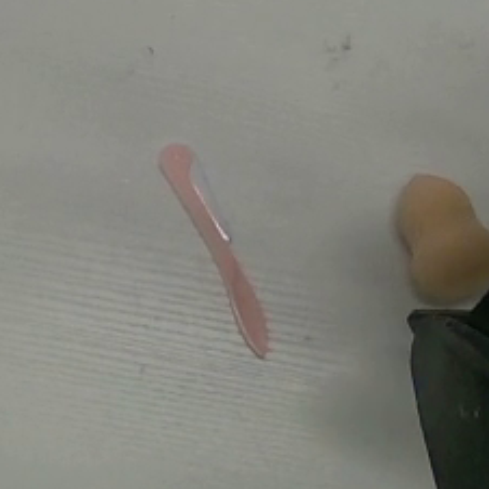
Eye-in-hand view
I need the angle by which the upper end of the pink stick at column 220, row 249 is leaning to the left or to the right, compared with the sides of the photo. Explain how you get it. Ends: upper column 170, row 144; lower column 270, row 355
Result: 25 degrees left.
